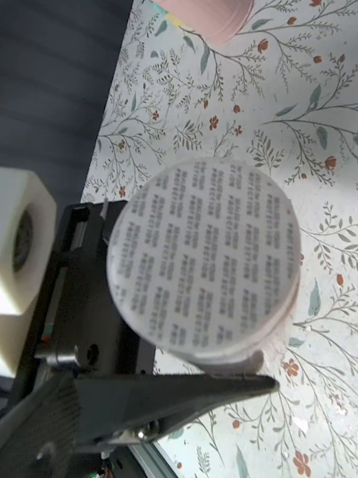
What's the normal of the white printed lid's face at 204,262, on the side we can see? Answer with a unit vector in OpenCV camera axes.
(-0.22, -0.38, -0.90)
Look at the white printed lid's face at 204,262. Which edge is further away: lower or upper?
Upper.
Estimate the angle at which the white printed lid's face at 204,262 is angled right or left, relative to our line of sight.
Left by 9°.
